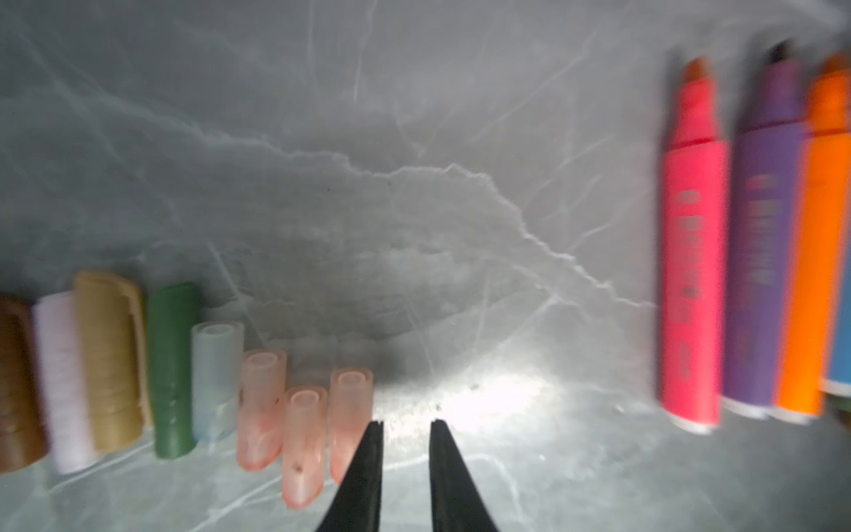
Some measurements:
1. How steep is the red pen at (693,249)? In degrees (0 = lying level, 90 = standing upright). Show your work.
Ends: upper (696,59); lower (691,431)
Axis, lower to upper (right, down, forward): x=-0.10, y=-0.99, z=-0.12
Up: x=0.10, y=0.13, z=-0.99
Result: 1 degree
